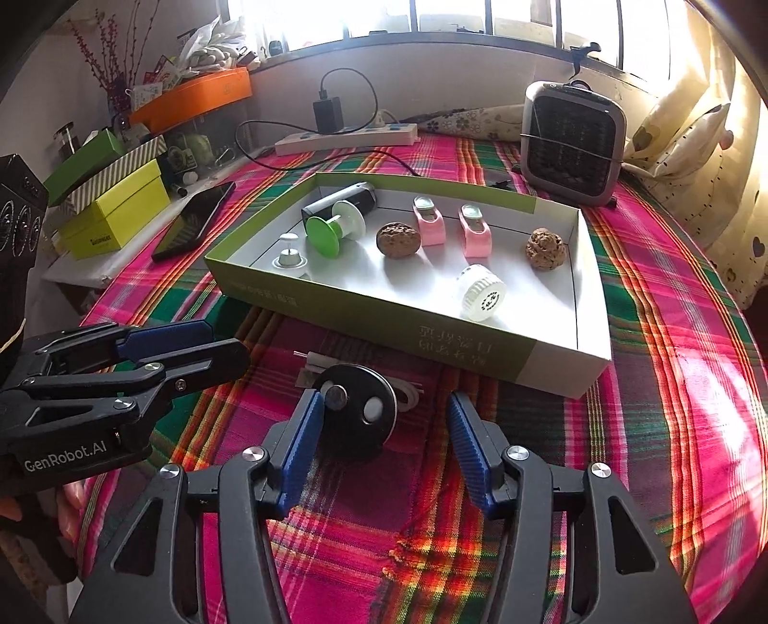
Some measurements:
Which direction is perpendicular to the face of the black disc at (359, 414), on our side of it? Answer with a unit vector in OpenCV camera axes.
(-0.25, -0.28, -0.93)

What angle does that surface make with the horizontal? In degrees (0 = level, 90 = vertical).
28 degrees

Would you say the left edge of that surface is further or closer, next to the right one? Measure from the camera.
Further

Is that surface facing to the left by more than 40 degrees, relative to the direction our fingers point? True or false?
False

